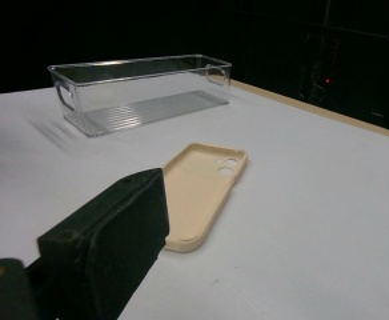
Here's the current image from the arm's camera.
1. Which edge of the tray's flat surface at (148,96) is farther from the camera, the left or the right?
Right.
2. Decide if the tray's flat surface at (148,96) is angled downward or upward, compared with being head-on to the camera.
Down.
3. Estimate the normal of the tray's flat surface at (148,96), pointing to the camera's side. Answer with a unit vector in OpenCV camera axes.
(0.62, 0.37, -0.69)
